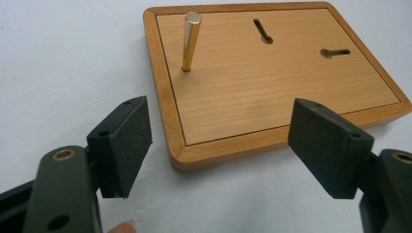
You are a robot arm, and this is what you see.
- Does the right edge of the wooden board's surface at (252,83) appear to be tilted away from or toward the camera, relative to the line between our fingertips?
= Away.
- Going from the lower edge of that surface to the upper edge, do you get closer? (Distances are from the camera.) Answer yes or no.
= No.
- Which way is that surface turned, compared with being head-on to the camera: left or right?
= Right.
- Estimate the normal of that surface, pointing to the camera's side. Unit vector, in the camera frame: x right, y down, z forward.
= [0.15, -0.46, -0.88]
